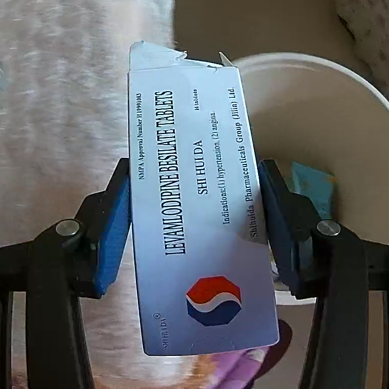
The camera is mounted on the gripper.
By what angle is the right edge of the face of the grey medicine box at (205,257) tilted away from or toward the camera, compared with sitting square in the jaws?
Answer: away from the camera by 3°
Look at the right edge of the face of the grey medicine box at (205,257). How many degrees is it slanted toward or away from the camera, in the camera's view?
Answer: away from the camera by 5°
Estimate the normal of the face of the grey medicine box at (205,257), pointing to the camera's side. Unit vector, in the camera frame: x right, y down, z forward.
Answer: [0.06, -0.26, -0.97]
